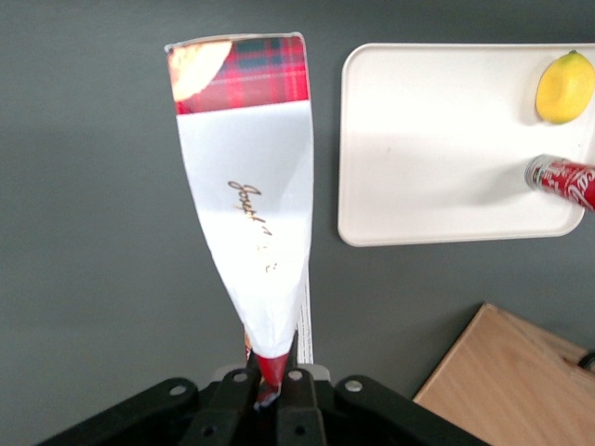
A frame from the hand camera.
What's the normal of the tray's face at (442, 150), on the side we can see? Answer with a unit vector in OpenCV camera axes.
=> (0.09, 0.35, -0.93)
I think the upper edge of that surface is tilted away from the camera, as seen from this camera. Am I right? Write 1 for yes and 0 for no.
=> 0
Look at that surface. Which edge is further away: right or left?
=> The right edge
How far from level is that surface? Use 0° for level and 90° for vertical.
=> 0°
